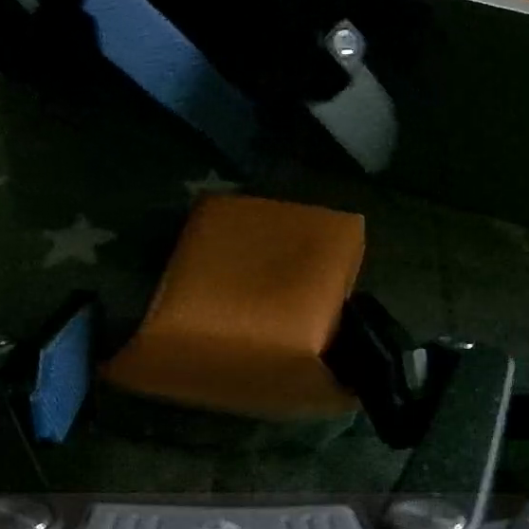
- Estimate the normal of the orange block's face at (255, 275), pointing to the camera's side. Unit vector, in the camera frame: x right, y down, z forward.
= x=0.02, y=-0.67, z=-0.74
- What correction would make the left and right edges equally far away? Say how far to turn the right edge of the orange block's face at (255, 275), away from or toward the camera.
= turn it toward the camera by 1°
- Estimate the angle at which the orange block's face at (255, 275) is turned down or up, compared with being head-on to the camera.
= up by 41°
